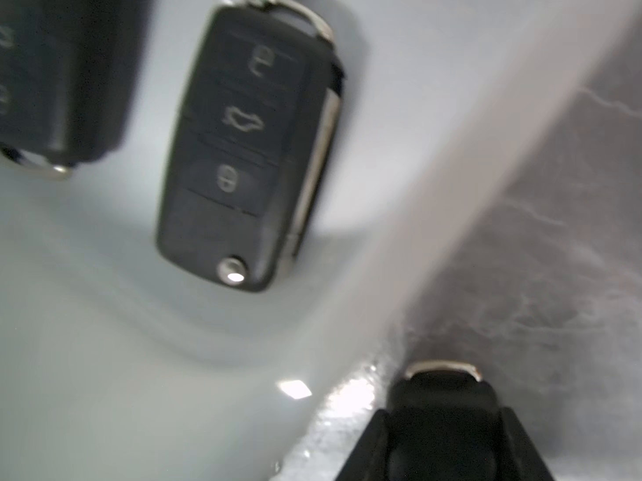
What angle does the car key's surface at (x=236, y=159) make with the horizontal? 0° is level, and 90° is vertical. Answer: 4 deg
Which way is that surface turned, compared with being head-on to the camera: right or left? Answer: left
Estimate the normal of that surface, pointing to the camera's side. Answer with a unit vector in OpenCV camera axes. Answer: (-0.33, 0.09, -0.94)
